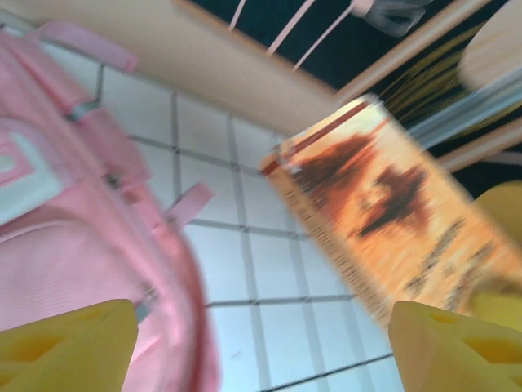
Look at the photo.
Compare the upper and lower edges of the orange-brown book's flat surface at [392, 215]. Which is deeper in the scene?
upper

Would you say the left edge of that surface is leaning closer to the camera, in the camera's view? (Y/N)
Y

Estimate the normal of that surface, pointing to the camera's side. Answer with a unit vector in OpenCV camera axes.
(0.36, -0.37, -0.86)

